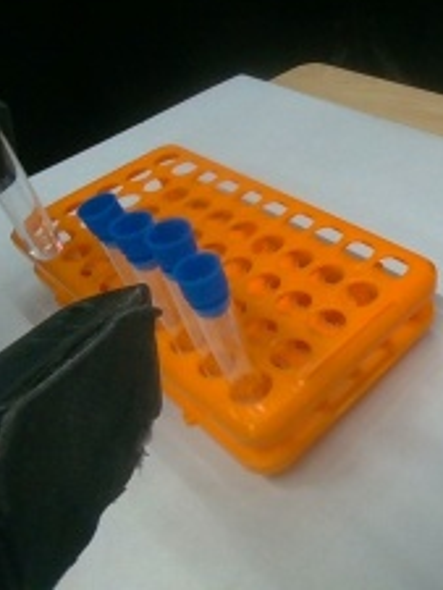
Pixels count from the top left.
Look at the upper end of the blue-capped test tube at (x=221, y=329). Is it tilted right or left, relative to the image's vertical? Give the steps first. Ends: upper (x=191, y=255); lower (x=251, y=402)
Result: left
